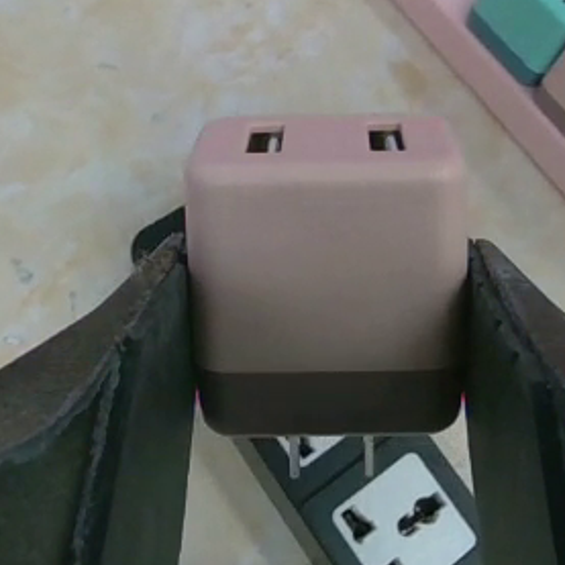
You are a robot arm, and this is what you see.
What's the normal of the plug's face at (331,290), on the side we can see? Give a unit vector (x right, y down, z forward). x=-0.03, y=0.44, z=-0.90
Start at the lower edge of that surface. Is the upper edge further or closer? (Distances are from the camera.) closer
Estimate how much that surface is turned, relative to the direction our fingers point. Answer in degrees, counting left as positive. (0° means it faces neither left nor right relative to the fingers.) -1
